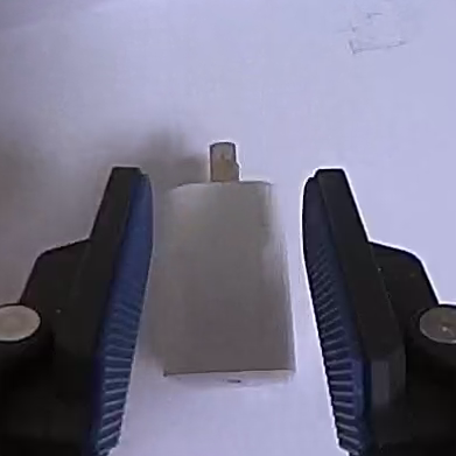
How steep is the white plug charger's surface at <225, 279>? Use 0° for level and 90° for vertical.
7°.
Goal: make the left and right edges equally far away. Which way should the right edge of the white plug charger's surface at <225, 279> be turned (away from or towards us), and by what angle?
Turn it away from us by 6°.
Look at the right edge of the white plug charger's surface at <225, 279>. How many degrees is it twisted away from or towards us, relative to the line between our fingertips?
Towards us by 7°.
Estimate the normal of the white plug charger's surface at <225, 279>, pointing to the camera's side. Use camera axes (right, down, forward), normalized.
(-0.10, -0.17, -0.98)
